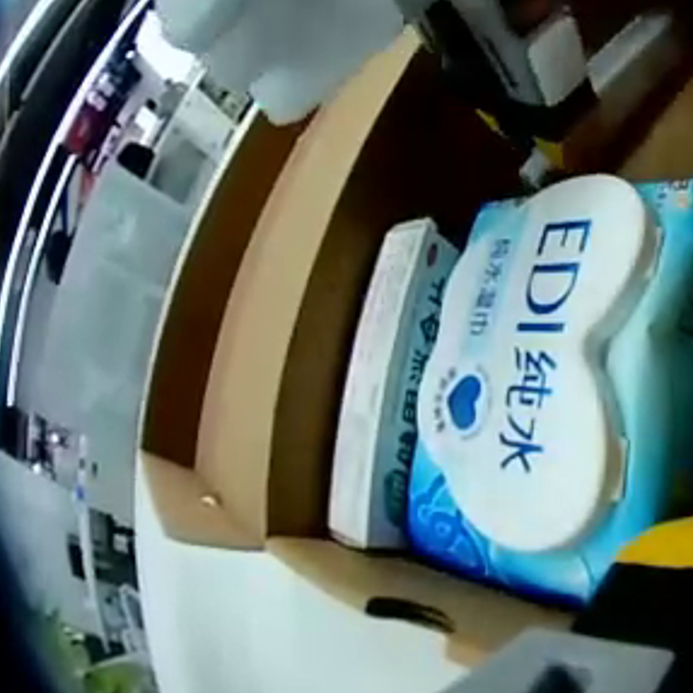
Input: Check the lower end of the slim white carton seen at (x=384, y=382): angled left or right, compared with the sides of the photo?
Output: left
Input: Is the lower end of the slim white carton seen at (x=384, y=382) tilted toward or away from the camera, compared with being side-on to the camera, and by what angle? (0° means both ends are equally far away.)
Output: toward by 8°
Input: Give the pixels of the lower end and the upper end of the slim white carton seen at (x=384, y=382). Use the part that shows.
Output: (x=365, y=550) and (x=428, y=218)
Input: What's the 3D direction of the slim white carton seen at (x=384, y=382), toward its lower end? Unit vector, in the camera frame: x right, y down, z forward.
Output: [-0.27, 0.95, -0.16]
